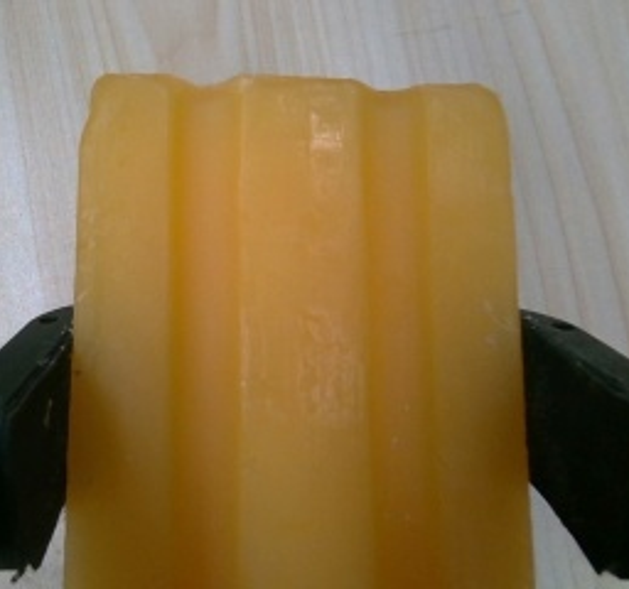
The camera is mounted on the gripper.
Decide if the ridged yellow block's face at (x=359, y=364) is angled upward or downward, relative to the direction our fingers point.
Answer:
Up
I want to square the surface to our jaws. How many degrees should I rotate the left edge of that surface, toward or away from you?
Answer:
Turn it away from me by 2 degrees
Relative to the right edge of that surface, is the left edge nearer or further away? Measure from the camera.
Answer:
Nearer
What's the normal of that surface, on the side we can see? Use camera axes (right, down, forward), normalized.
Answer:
(0.18, -0.05, -0.98)
